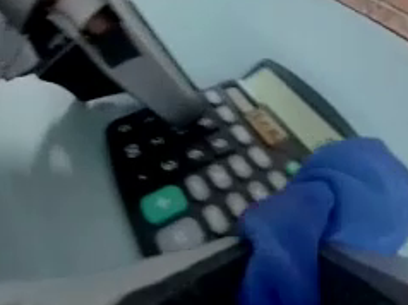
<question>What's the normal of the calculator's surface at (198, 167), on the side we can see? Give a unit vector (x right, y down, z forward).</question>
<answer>x=-0.10, y=-0.56, z=-0.82</answer>
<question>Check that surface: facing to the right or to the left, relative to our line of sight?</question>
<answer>left</answer>
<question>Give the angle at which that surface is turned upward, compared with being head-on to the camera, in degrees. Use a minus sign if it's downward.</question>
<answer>31</answer>
